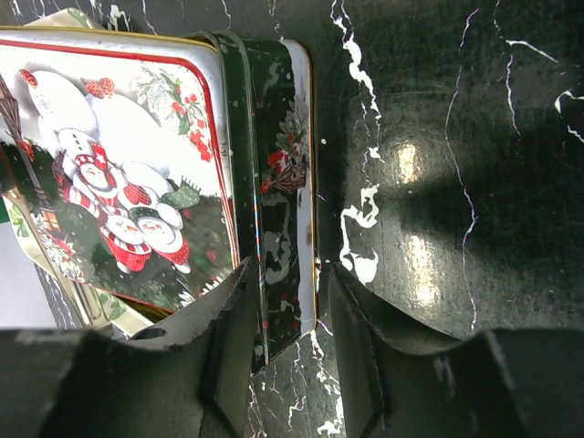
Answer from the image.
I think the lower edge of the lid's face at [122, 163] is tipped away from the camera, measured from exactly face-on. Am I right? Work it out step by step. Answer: Normal (right, down, forward): [-0.48, 0.45, -0.75]
Result: yes
